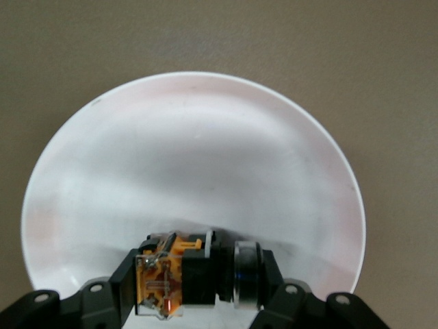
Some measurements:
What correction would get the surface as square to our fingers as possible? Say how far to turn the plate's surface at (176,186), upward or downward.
Turn it up by 6 degrees

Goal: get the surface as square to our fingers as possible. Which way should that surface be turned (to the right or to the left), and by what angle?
Turn it left by 1 degree

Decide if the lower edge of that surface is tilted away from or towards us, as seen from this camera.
Away

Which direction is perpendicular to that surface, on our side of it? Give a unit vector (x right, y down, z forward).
[0.01, 0.21, -0.98]

